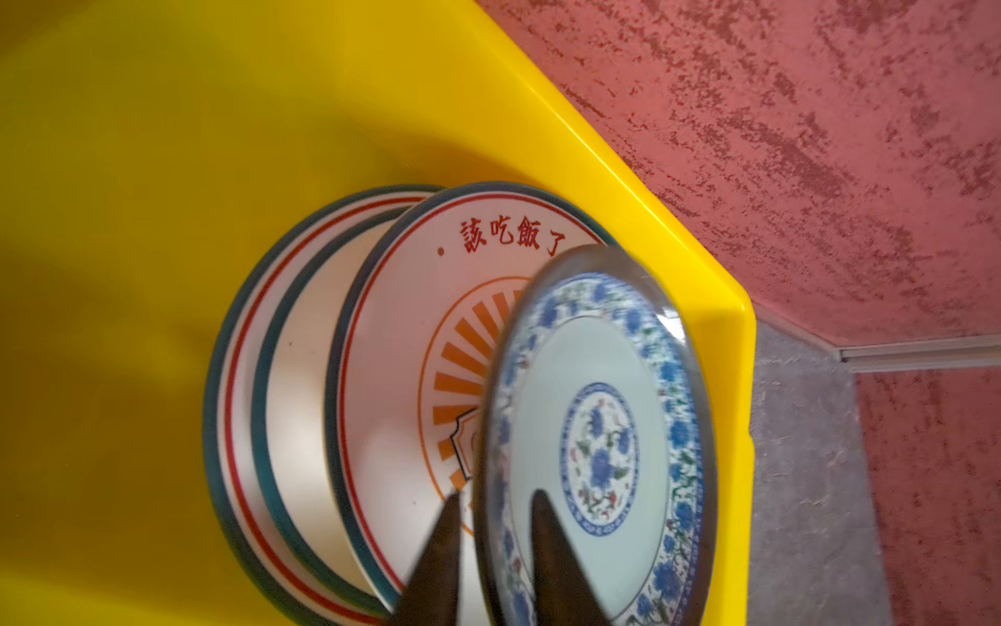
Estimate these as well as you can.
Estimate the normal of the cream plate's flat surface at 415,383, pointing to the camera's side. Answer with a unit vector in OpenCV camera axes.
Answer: x=0.62, y=-0.18, z=-0.76
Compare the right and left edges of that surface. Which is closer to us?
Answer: The left edge
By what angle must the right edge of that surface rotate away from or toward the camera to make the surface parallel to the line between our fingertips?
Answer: Turn it toward the camera by 37°
